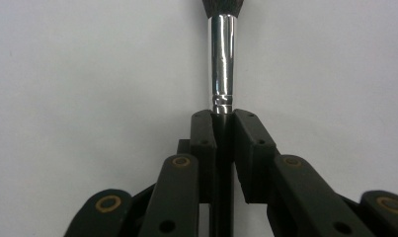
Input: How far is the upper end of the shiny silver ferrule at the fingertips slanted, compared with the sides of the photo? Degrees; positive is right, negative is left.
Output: 1
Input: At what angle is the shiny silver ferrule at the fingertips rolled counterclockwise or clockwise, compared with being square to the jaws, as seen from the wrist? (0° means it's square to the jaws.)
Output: 0 degrees
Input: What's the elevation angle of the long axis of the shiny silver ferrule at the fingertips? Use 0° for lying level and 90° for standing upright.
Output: 12 degrees
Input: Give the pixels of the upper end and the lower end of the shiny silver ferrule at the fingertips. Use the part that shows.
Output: (222, 15) and (220, 113)
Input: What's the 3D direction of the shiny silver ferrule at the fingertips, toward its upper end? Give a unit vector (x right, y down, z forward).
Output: (0.00, -0.99, -0.13)
